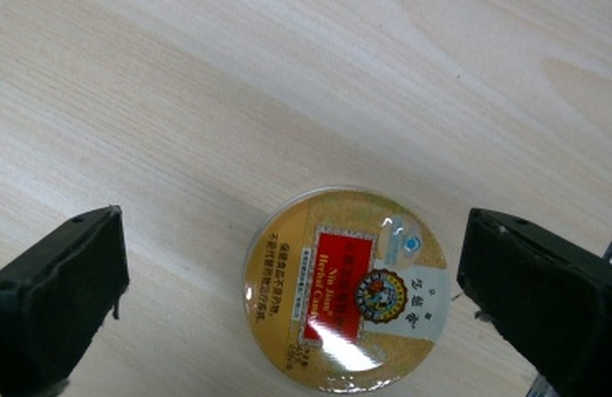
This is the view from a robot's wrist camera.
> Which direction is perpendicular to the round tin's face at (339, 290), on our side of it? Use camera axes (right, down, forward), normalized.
x=0.13, y=0.02, z=-0.99
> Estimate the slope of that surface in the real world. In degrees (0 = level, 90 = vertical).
1 deg.
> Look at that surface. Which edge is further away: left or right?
The right edge.
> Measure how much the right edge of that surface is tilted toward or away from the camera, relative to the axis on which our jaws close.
0 deg.
